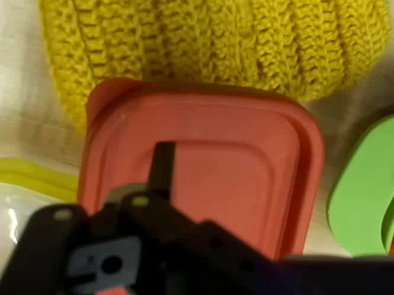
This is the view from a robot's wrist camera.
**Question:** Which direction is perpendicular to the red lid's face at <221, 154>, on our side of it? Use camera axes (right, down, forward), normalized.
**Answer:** [0.32, 0.44, -0.84]

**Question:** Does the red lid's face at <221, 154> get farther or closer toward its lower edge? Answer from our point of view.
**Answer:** Farther

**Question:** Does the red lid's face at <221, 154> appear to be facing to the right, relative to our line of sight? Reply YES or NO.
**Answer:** YES

